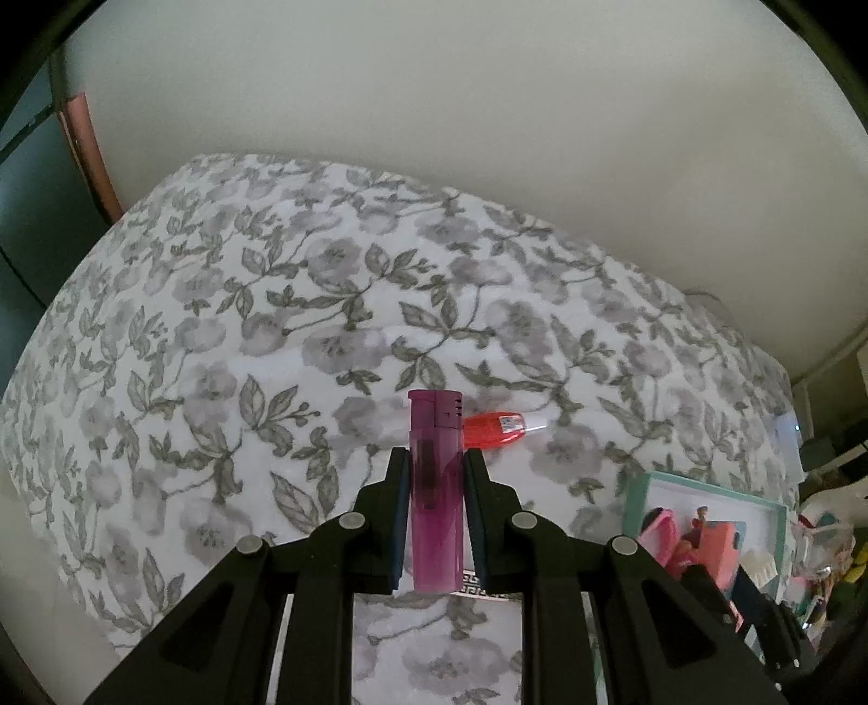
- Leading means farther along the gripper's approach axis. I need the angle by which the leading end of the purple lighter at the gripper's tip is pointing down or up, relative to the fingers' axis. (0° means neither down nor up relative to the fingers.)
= 70 deg up
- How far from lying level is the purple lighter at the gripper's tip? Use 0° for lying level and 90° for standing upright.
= 22 deg
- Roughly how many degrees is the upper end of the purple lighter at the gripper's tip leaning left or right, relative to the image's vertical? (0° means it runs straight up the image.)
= 0 deg
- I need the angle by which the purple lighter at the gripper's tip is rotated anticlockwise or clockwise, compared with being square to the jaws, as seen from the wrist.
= 0 deg
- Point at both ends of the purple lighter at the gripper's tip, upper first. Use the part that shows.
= <439, 390> and <437, 593>
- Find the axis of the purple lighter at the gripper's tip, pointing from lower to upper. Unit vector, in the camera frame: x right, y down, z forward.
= x=0.00, y=-0.99, z=0.14
